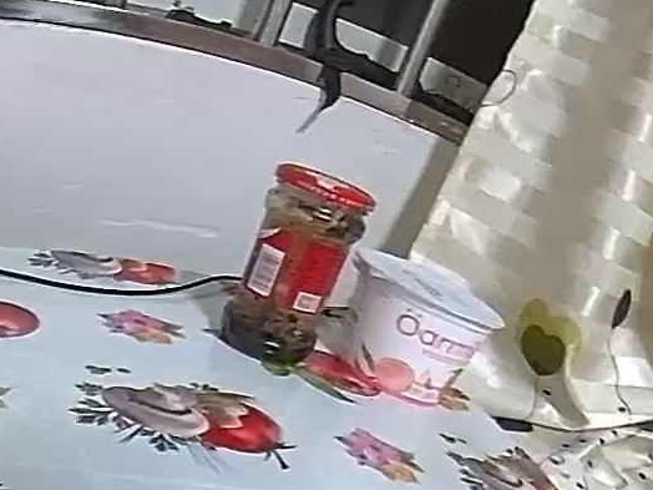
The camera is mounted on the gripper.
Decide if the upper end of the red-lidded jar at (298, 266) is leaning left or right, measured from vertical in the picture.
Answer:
Right.
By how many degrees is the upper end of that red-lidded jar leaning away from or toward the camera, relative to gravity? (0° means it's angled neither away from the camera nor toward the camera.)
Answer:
Toward by 1°.
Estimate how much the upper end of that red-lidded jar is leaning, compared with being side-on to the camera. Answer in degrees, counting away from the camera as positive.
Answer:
-13
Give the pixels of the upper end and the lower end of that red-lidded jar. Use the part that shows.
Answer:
(332, 175) and (264, 358)
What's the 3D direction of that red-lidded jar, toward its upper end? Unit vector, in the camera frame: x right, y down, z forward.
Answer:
x=0.35, y=-0.92, z=-0.19
